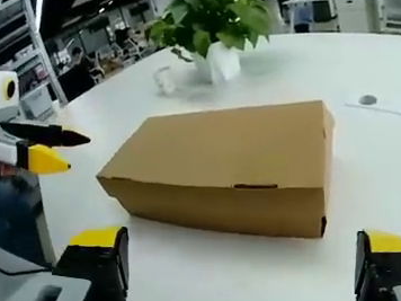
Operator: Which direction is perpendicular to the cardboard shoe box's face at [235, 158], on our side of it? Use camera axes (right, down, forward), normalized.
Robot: [-0.34, -0.77, -0.54]
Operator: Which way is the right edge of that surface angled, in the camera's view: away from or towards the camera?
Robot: towards the camera
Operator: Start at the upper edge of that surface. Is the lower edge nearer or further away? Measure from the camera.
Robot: nearer
